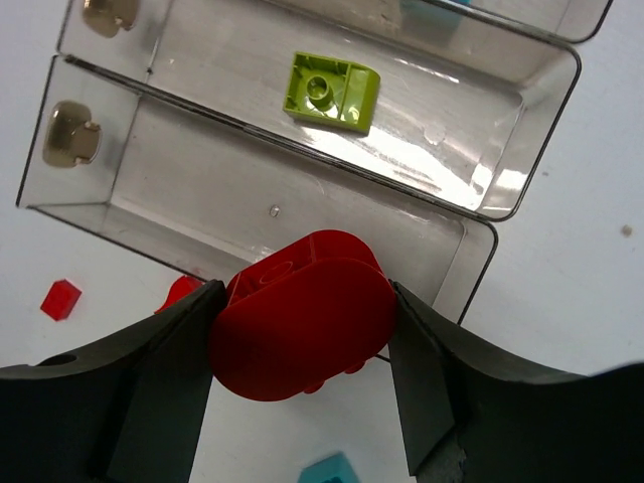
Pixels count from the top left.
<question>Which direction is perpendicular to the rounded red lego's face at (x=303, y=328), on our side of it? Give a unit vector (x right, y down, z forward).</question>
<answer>x=0.09, y=0.32, z=-0.94</answer>
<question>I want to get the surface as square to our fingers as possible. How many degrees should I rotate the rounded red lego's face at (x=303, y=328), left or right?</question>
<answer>Turn it 6 degrees left.</answer>
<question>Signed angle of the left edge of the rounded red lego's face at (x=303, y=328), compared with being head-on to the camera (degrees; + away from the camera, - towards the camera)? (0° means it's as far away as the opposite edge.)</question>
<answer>-3</answer>
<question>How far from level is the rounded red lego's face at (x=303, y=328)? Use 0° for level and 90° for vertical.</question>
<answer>19 degrees.</answer>
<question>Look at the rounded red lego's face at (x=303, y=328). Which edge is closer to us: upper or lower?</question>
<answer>The upper edge.</answer>
